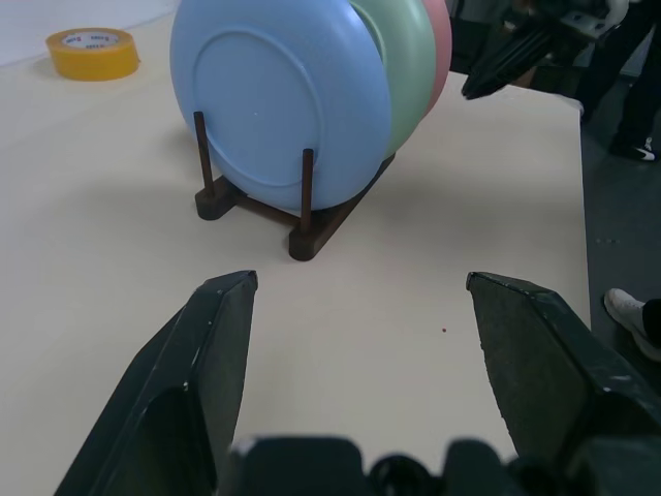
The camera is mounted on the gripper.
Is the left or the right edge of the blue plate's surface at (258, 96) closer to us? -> The right edge.
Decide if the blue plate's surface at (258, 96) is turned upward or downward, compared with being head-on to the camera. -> Downward.
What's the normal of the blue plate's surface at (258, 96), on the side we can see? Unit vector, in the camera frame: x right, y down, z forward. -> [-0.42, 0.59, -0.69]
